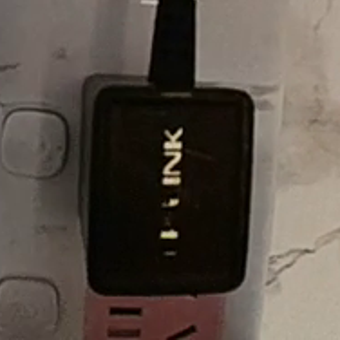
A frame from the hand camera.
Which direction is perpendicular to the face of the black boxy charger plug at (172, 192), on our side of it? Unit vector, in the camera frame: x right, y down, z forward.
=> (0.12, 0.21, -0.97)
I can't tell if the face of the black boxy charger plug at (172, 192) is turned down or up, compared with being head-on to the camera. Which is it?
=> down
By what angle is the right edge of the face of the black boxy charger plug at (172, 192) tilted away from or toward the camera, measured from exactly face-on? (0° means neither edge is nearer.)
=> away by 7°
